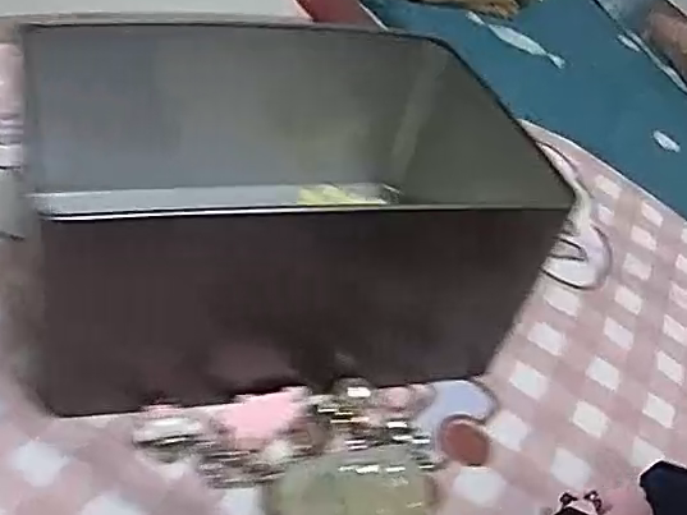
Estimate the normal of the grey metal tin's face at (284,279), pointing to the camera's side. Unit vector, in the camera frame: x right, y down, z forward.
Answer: (0.33, 0.67, -0.66)
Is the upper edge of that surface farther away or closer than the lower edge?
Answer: Closer
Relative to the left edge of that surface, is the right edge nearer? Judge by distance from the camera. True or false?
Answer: False
